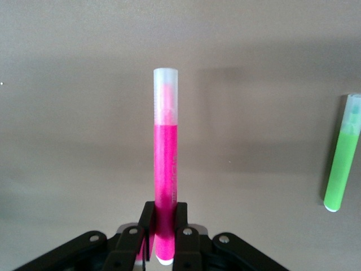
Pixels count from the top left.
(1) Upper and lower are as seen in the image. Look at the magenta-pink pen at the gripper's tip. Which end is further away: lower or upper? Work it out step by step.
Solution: Ends: upper <166, 68>; lower <165, 265>
Axis, lower to upper (right, down, forward): (0.01, -1.00, -0.08)
Result: lower
